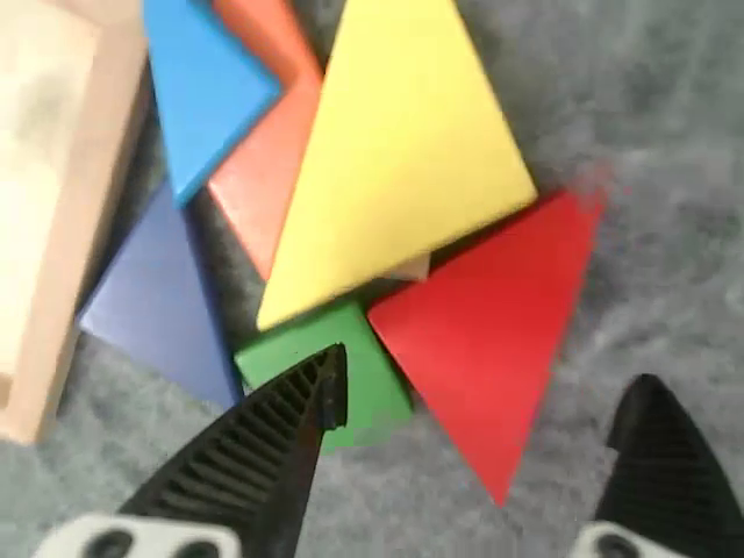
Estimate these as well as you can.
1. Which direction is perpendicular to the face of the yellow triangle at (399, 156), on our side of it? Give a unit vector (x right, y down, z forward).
x=-0.03, y=0.34, z=-0.94
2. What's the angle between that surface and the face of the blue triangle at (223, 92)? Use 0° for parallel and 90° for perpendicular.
3°
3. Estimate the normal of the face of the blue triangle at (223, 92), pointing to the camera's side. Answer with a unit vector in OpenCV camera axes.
x=-0.08, y=0.36, z=-0.93
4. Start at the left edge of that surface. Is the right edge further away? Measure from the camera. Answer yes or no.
no
